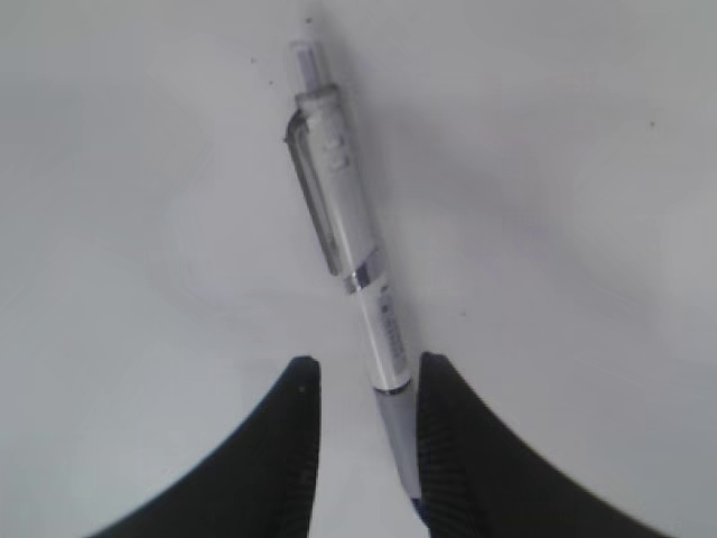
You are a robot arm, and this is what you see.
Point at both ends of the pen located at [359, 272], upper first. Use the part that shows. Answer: [293, 43] and [428, 510]
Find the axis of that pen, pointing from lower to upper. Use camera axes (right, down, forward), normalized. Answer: (-0.26, -0.90, -0.35)
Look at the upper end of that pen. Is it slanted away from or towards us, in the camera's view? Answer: Towards us
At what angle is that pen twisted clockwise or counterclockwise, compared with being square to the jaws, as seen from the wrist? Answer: 16° counterclockwise
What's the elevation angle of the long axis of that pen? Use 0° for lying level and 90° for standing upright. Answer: 1°
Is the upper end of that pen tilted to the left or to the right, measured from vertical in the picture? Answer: To the left
